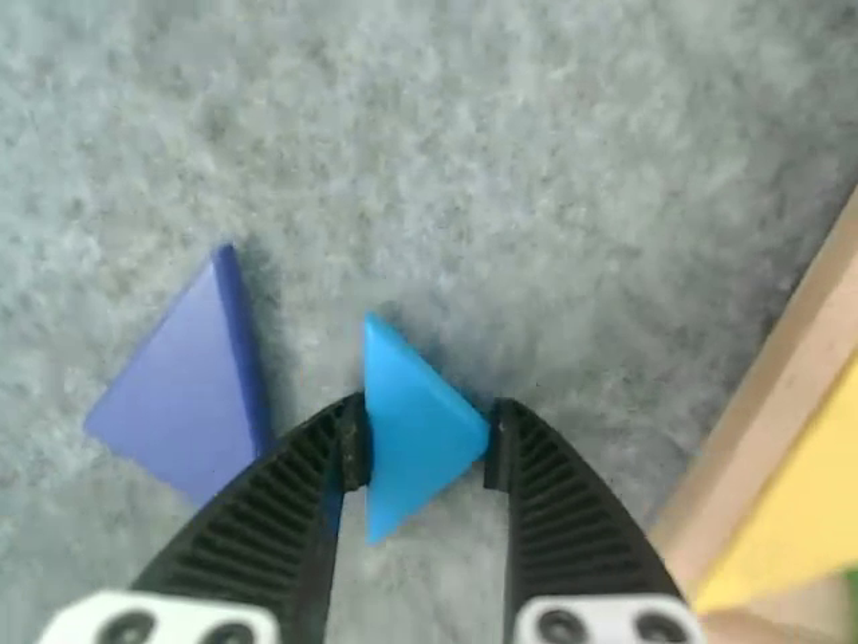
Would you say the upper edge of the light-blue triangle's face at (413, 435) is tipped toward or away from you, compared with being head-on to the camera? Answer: toward me
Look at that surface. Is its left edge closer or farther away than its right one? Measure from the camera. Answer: farther away
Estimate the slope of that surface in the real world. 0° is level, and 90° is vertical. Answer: 7°
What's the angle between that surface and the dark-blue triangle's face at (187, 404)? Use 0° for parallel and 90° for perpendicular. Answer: 4°
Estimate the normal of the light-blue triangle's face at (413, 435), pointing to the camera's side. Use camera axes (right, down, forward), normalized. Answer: [-0.14, 0.33, -0.93]
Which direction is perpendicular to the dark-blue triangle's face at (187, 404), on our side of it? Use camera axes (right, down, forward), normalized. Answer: [-0.07, 0.33, -0.94]
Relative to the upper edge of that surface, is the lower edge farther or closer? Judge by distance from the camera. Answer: farther
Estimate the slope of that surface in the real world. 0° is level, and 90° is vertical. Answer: 3°
